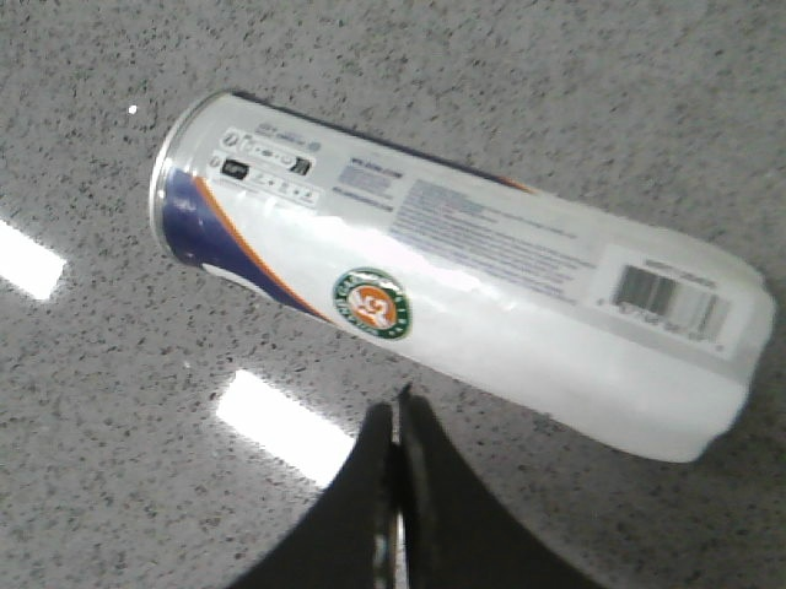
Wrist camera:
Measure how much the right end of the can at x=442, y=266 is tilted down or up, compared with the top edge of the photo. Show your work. Ends: right x=749, y=390; left x=159, y=150
Result: Down by 22 deg
